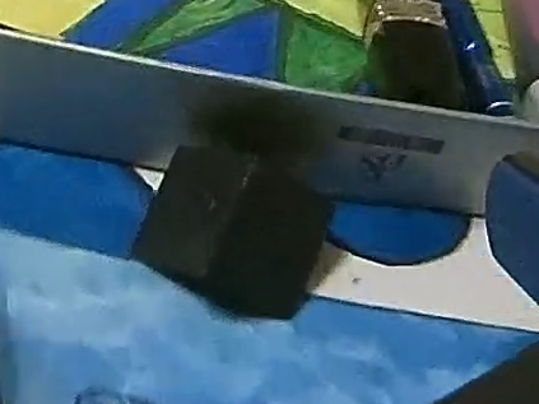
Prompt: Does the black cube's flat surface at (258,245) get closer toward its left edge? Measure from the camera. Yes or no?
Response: Yes.

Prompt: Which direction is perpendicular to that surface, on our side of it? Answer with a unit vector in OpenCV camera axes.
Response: (0.55, -0.04, -0.83)

